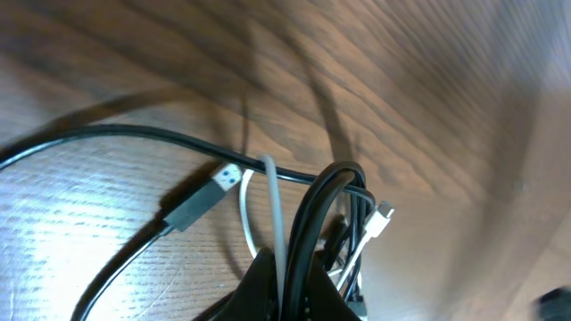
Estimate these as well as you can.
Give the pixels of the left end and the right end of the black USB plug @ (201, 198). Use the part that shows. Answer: (160, 231) and (238, 167)
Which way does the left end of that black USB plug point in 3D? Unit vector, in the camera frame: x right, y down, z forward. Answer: [-0.72, 0.62, -0.31]
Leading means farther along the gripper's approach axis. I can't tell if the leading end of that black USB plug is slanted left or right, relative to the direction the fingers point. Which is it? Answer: right
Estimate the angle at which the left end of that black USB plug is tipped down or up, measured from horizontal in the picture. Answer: down by 39°
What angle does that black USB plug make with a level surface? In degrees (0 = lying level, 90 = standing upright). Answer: 5°
